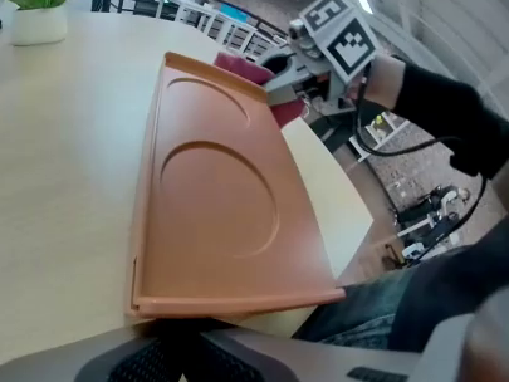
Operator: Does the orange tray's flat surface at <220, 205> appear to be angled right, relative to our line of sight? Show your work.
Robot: Normal (right, down, forward): x=0.61, y=-0.52, z=-0.60
Result: Yep.
